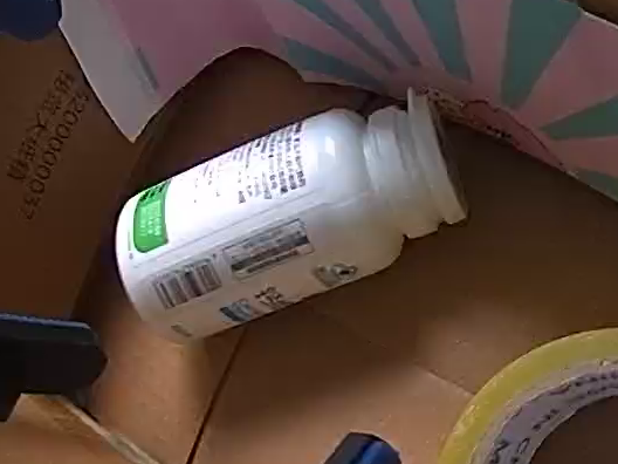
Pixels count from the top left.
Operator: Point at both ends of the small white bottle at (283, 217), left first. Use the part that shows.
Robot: (127, 294) and (445, 147)
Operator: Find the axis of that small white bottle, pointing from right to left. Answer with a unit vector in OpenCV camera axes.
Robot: x=-0.89, y=0.37, z=0.26
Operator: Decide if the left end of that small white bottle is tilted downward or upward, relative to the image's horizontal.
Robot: Down
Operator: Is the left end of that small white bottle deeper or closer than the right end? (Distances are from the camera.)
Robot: Deeper
